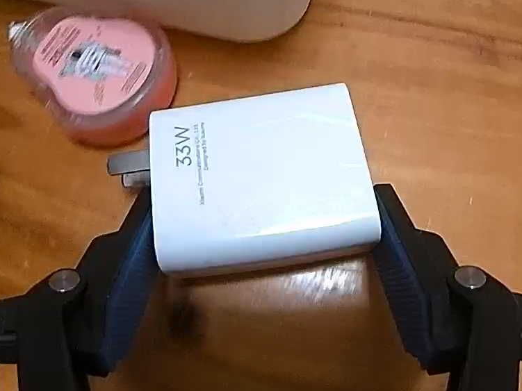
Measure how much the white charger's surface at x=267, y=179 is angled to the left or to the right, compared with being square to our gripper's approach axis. 4° to the left
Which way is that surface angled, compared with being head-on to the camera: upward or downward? upward
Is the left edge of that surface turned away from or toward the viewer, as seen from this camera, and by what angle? 3° away from the viewer
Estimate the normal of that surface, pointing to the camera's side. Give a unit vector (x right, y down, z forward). x=-0.06, y=-0.26, z=-0.96
